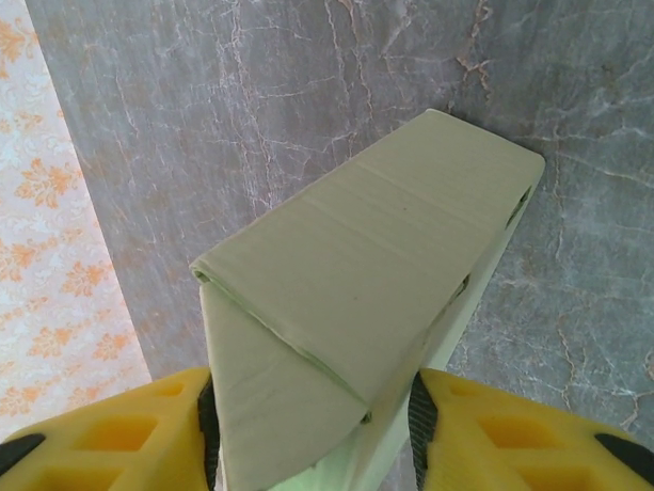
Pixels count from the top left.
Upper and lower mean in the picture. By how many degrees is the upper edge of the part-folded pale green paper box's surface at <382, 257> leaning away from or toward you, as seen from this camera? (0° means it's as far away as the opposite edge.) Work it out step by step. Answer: Normal (right, down, forward): x=0.06, y=-0.66, z=-0.75
Result: 40 degrees away
